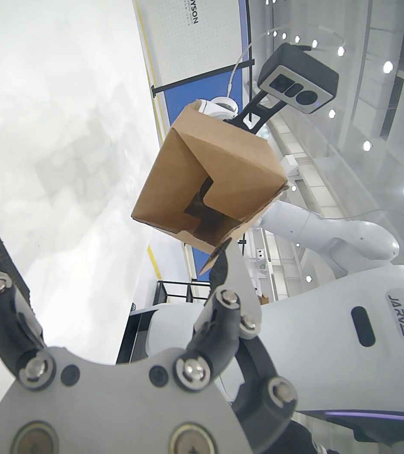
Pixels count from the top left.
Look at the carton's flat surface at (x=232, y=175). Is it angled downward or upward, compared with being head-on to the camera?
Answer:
Down.
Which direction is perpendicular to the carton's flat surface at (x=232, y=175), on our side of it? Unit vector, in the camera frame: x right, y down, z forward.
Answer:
(-0.04, 0.61, -0.79)
